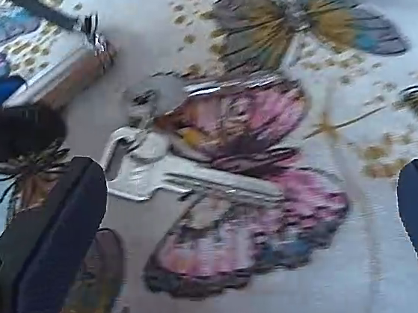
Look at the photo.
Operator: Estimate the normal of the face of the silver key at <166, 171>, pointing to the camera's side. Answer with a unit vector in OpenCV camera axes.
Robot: [-0.12, -0.50, -0.86]
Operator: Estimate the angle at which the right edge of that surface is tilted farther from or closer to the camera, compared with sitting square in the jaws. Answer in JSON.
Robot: {"direction": "closer", "degrees": 3}
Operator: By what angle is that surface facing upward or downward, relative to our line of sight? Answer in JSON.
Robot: {"direction": "up", "degrees": 29}
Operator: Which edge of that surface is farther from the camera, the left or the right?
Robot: Left
